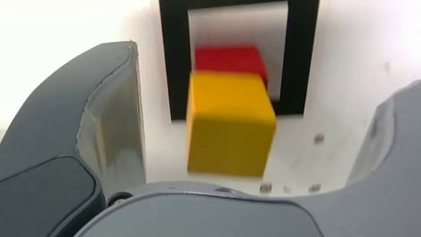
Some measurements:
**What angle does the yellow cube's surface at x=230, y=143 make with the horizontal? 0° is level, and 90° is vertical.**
2°.

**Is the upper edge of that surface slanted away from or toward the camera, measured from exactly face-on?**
Toward the camera.

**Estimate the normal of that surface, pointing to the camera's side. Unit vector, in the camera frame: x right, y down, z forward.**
x=0.04, y=0.59, z=-0.80

